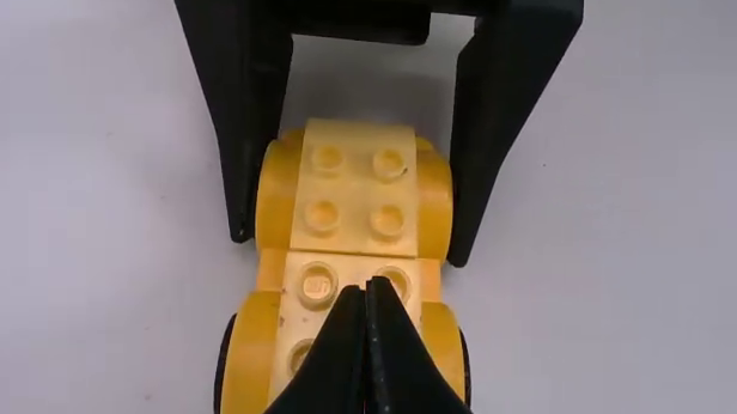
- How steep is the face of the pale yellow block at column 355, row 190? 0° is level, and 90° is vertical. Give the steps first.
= Normal (right, down, forward): (0.06, -0.41, -0.91)
Up: (0.08, -0.41, -0.91)
Result: 1 degree
